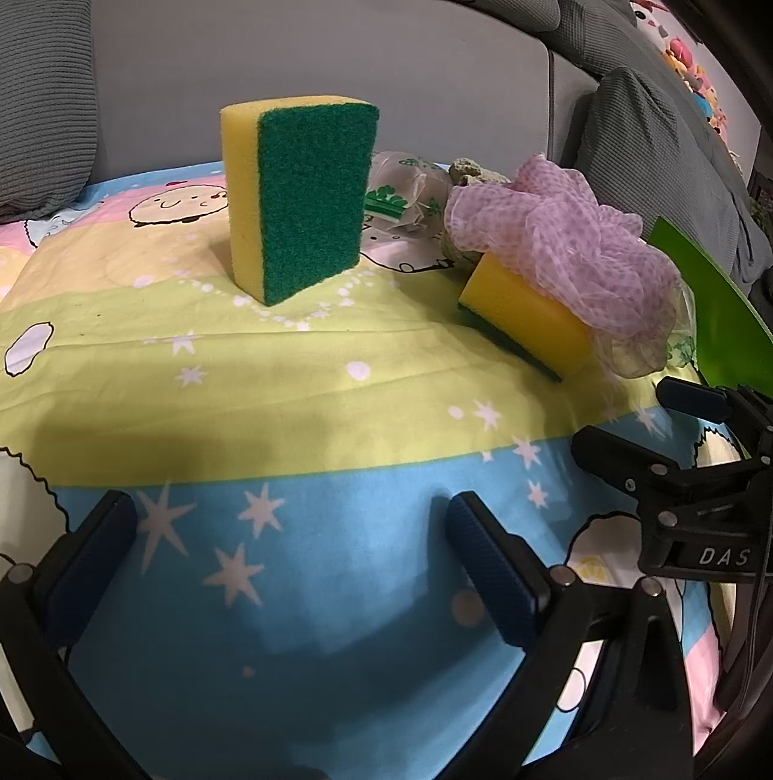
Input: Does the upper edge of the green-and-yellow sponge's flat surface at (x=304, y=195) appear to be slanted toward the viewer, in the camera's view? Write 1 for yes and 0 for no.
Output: 1
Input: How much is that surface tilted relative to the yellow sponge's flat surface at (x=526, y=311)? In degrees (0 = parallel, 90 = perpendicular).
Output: 79 degrees.
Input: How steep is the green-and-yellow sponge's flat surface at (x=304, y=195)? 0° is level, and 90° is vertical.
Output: 89 degrees.
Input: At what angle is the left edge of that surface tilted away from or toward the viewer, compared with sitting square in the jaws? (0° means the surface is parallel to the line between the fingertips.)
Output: Toward the viewer by 37 degrees.
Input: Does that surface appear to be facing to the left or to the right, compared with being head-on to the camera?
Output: To the right.
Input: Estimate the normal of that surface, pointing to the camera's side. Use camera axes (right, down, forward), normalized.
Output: x=0.71, y=0.61, z=-0.34
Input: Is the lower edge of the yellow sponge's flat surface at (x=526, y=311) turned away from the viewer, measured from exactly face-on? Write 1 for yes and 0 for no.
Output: 1
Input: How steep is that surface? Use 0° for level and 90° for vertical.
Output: 86 degrees.
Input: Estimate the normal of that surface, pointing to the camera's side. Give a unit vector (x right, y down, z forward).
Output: x=-0.54, y=0.61, z=-0.58
